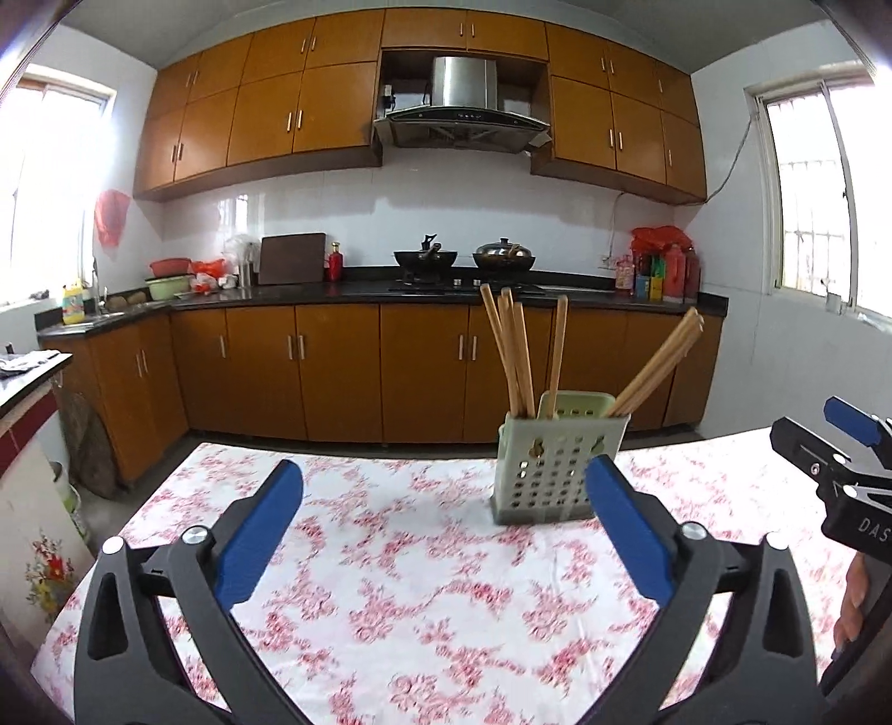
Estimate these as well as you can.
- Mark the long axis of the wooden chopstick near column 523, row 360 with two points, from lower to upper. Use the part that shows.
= column 529, row 418 and column 516, row 303
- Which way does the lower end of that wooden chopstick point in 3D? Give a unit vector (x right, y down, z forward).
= [0.23, 0.76, 0.60]
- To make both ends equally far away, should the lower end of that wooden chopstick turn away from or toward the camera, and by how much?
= turn it toward the camera by 41 deg
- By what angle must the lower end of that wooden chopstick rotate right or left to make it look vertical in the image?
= turn it left by 7 deg
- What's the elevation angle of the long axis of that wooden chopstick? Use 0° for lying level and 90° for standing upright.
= 64 deg
